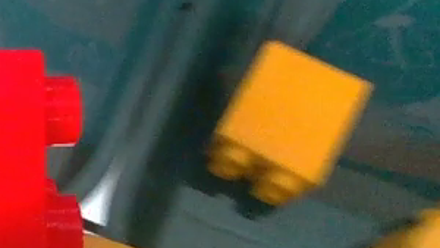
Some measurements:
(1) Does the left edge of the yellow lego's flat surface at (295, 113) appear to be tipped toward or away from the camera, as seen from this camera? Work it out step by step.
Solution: Normal (right, down, forward): x=0.18, y=-0.28, z=-0.94
Result: Toward.
